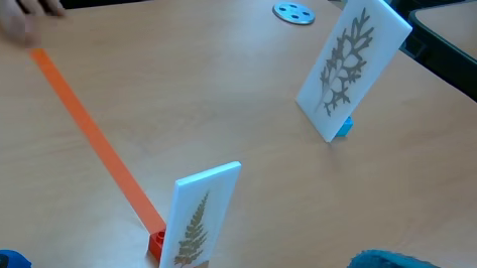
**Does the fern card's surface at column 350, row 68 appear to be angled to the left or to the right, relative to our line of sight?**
Left

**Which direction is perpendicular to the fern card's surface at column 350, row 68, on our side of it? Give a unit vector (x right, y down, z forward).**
[-0.84, -0.03, -0.55]

